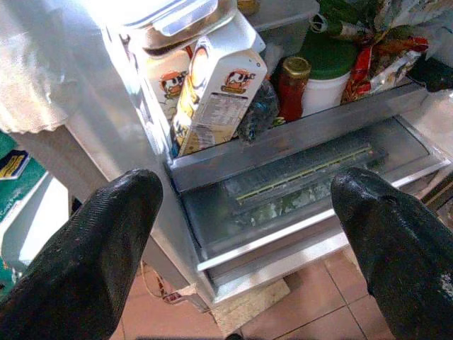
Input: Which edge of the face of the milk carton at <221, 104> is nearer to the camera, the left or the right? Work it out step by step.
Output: Normal (right, down, forward): (0.25, 0.80, -0.55)
Result: left
